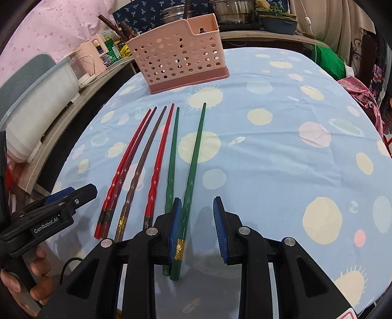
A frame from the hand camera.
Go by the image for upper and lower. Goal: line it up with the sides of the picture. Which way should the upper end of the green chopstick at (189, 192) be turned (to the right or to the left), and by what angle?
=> Turn it left by 10 degrees
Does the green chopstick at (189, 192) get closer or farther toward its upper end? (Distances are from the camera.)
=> Farther
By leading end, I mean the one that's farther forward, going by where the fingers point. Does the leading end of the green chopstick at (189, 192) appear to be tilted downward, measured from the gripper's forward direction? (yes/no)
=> No
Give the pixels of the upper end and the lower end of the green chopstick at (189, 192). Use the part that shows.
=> (204, 102) and (174, 280)
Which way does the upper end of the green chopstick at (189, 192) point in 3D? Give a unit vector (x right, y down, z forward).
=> [0.13, -0.80, 0.58]
